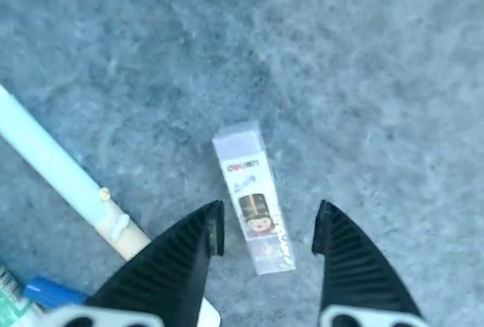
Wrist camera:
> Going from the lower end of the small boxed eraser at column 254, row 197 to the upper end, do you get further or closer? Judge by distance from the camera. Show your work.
Ends: upper column 232, row 125; lower column 277, row 274
Axis, lower to upper (right, down, forward): (-0.27, -0.87, -0.42)
Result: closer
